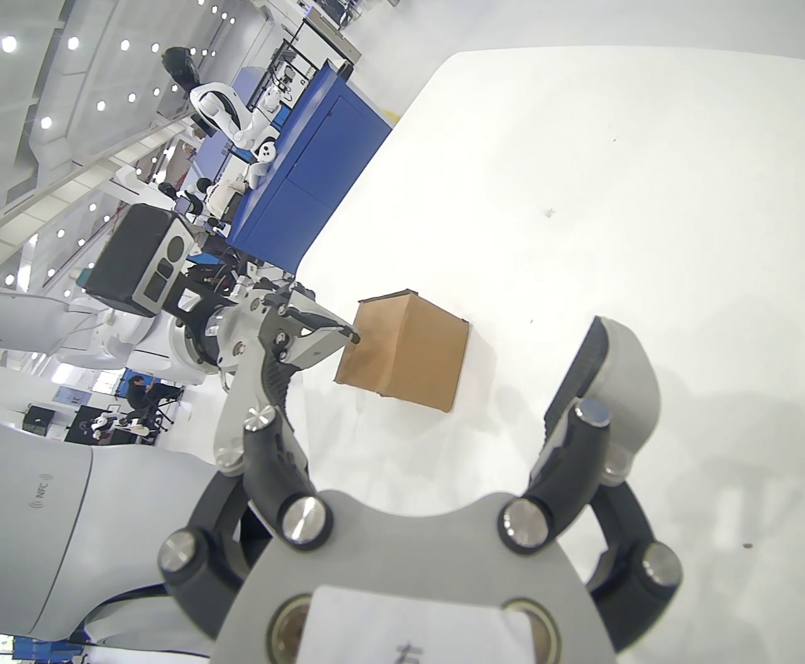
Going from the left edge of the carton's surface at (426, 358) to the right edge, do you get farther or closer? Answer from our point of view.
farther
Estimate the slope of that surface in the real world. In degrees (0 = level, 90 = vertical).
86 deg
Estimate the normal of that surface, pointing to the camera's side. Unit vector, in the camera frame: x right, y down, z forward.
(0.60, 0.01, -0.80)
